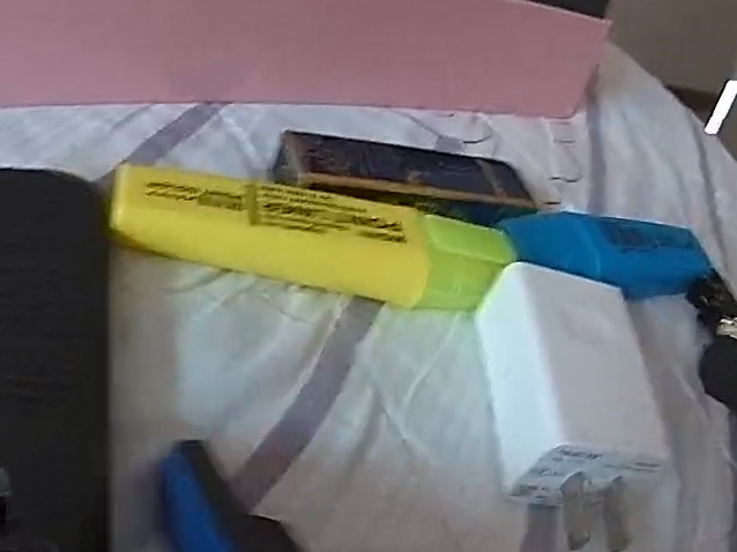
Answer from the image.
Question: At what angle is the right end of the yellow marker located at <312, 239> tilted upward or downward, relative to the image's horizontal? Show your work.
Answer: Ends: right <508, 284>; left <111, 200>
Result: 12° down

